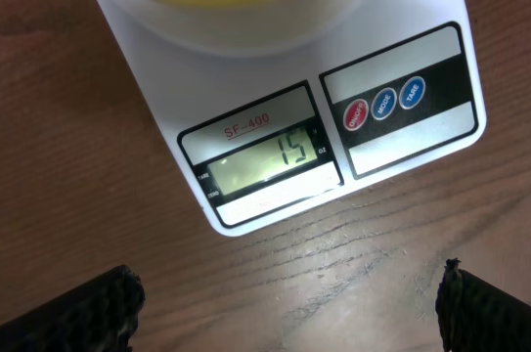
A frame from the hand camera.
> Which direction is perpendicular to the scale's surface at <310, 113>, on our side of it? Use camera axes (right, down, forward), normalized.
x=-0.02, y=0.31, z=-0.95
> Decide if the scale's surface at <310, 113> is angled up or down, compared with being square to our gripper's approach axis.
Up
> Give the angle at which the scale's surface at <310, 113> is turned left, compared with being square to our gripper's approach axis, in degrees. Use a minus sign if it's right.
-4
